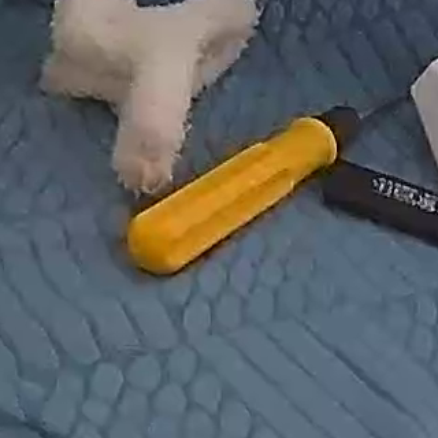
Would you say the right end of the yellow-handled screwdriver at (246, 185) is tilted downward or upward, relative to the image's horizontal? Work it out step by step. Ends: right (361, 113); left (132, 260)
Result: Up.
